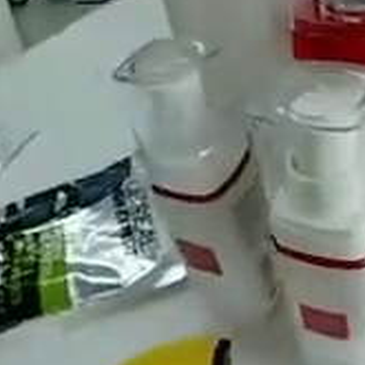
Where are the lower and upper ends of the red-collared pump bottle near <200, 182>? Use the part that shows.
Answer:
<257, 321> and <152, 41>
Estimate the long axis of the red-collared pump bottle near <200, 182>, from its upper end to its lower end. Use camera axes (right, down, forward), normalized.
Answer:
[0.33, 0.83, 0.46]
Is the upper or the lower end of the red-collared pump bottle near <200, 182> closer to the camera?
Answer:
The upper end.
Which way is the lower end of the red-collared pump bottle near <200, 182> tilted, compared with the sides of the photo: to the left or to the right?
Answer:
To the right.
